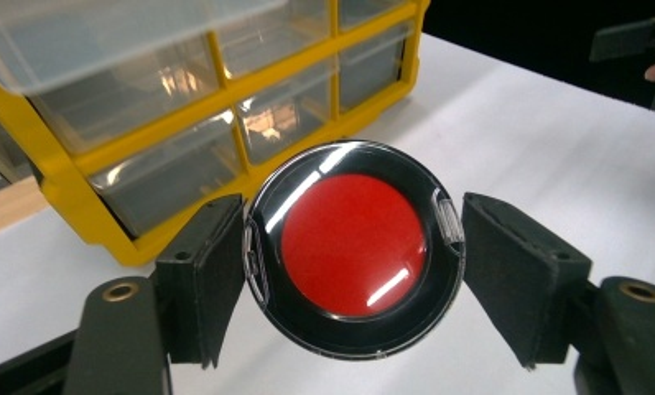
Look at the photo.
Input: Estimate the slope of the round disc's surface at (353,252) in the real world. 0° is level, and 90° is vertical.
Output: 26 degrees.
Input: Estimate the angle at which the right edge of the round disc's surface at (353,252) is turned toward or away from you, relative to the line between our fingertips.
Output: 0 degrees.
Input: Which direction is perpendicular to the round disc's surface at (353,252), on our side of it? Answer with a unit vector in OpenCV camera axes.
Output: x=0.03, y=-0.27, z=-0.96
